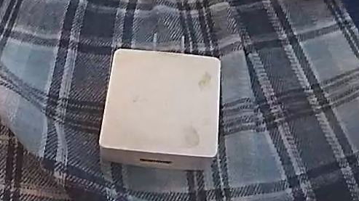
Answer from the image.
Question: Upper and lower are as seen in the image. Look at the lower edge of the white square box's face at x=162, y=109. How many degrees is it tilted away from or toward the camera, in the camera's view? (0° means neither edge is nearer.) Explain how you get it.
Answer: Normal (right, down, forward): [0.09, -0.43, -0.90]
Result: toward by 24°

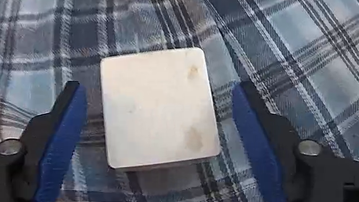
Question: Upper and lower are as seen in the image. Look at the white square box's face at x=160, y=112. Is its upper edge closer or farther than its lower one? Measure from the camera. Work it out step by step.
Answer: Normal (right, down, forward): [0.03, -0.30, -0.95]
Result: farther

